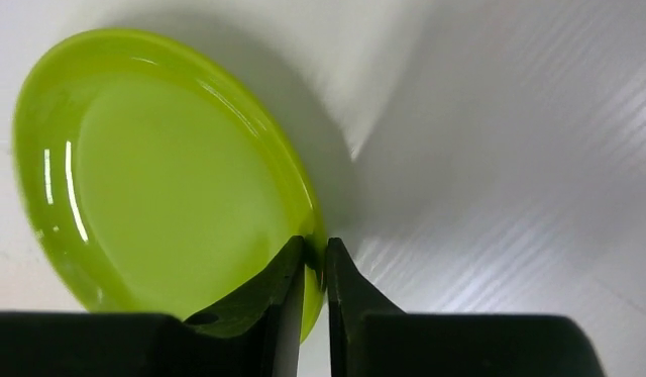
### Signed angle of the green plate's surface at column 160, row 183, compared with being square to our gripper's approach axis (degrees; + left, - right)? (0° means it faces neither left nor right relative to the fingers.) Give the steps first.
Normal (right, down, forward): x=-0.34, y=0.34, z=-0.88
Fingers: x=0.02, y=-0.75, z=0.66
Result: 20

